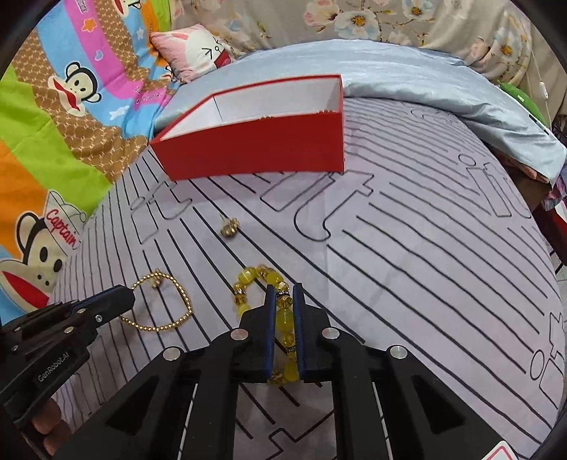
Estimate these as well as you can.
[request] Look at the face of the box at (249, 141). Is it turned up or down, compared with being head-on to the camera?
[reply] down
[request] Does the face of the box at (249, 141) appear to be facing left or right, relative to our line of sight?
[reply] left
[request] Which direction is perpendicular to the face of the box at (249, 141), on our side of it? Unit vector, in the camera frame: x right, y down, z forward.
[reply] x=-0.20, y=0.81, z=-0.56
